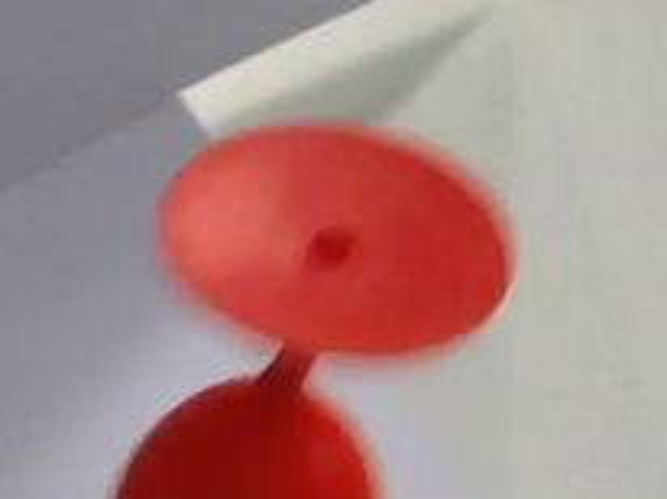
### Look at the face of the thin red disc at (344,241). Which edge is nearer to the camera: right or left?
the left edge

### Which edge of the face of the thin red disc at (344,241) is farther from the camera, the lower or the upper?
the upper edge

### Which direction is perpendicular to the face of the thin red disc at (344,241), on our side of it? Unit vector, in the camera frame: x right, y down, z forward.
[0.22, -0.62, -0.75]

